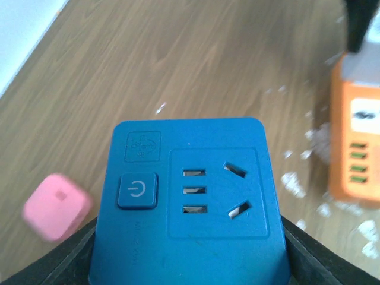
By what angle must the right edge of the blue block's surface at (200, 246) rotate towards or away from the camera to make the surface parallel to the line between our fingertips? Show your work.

Normal (right, down, forward): x=-0.03, y=-0.48, z=-0.87
Line between the fingertips: x=1.00, y=-0.01, z=0.00
Result: turn it away from the camera by 1 degree

